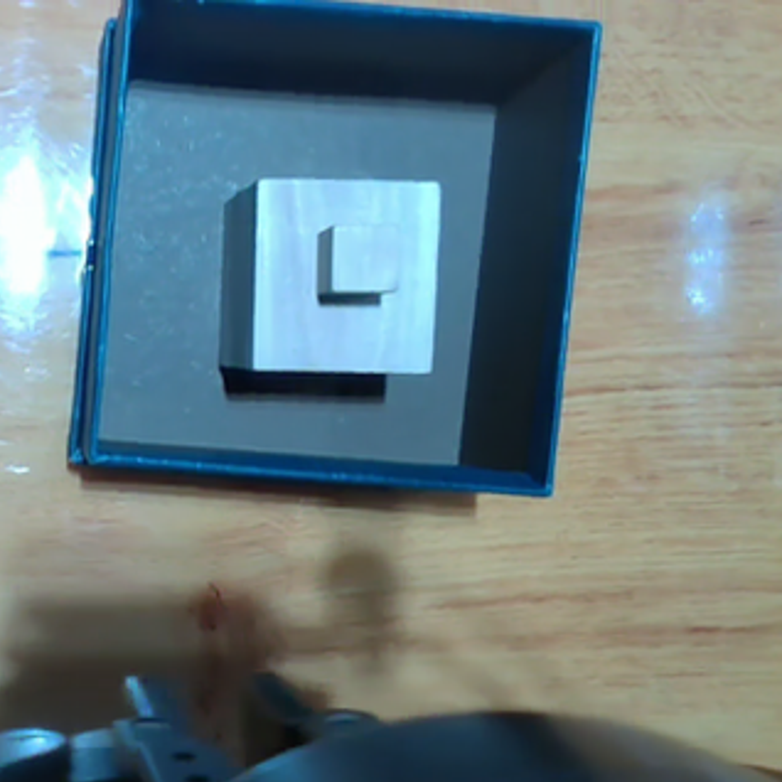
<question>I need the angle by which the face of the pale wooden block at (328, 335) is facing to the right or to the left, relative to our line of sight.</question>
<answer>right by 12 degrees</answer>
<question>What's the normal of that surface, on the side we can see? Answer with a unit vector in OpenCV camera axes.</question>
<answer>(0.27, 0.05, -0.96)</answer>
